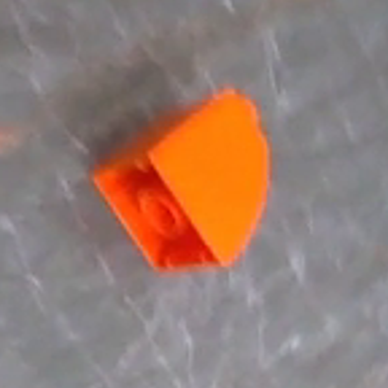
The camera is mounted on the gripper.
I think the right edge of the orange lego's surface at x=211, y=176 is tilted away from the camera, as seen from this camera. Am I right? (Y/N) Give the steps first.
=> Normal (right, down, forward): [0.53, -0.11, -0.84]
Result: Y
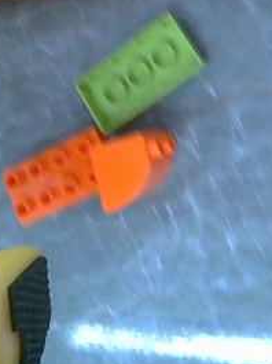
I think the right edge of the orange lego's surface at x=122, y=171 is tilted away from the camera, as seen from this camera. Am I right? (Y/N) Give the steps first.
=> Normal (right, down, forward): [-0.39, 0.14, -0.91]
Result: N
